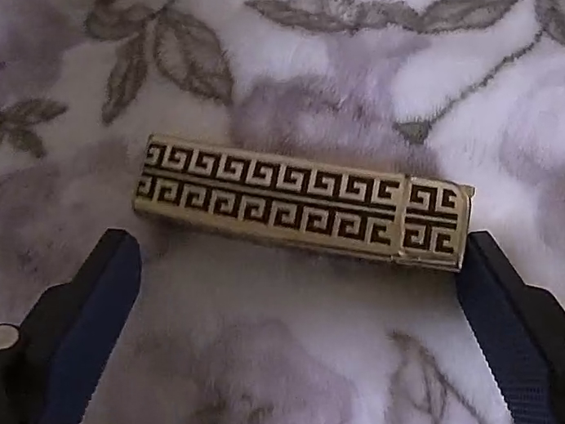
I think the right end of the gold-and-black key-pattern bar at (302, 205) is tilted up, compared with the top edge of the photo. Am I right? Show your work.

Ends: right (467, 233); left (138, 169)
Result: No.

